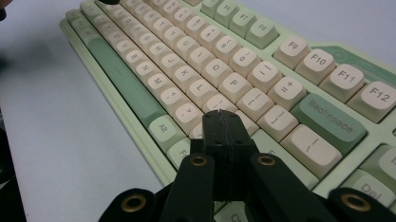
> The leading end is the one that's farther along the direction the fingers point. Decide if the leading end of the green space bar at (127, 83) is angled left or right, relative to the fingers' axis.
left
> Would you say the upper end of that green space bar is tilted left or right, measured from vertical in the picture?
left
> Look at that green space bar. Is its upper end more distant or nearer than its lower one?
more distant
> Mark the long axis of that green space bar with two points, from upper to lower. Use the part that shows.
(93, 39) and (156, 121)
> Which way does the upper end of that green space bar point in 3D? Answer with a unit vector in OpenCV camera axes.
x=-0.60, y=-0.63, z=0.50
